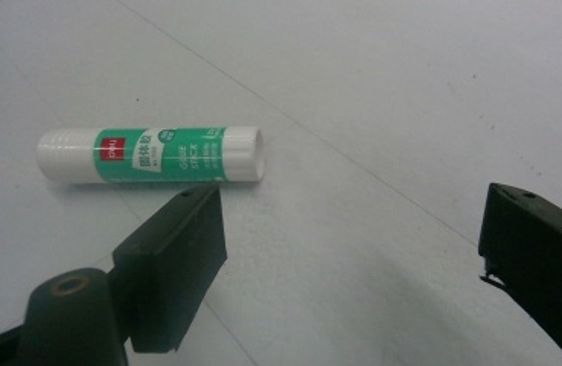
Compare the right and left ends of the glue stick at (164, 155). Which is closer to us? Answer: Right.
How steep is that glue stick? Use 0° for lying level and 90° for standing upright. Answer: 1°.
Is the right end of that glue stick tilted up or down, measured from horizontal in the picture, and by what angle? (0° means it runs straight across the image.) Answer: 0°.
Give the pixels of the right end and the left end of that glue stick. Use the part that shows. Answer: (263, 155) and (36, 155)
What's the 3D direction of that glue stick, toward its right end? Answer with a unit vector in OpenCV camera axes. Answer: x=0.99, y=0.00, z=-0.12
